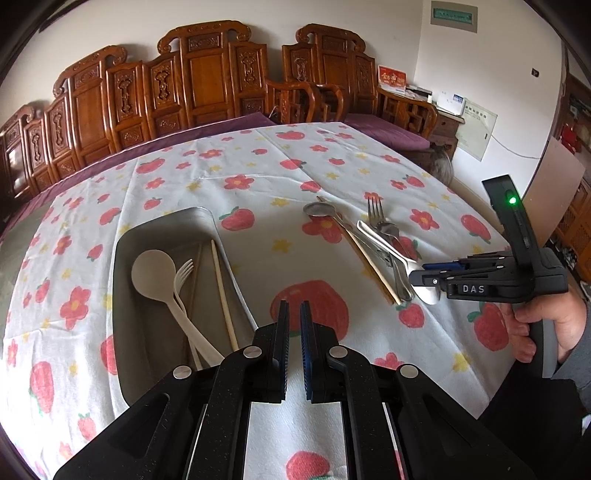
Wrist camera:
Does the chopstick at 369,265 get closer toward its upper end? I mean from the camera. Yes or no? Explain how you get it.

Ends: upper 340,224; lower 397,306
Axis, lower to upper (right, down, forward): x=-0.34, y=-0.66, z=0.67
Result: no

